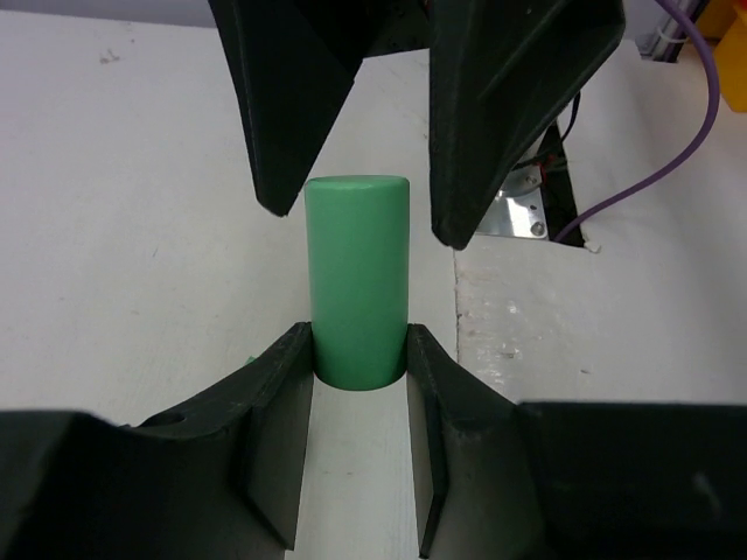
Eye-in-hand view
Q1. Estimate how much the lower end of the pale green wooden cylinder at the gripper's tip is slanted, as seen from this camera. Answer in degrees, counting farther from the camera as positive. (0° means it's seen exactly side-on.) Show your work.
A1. Ends: lower [362, 390]; upper [355, 175]
Axis, upper to lower (right, down, forward): x=0.02, y=0.95, z=0.30
Result: 19

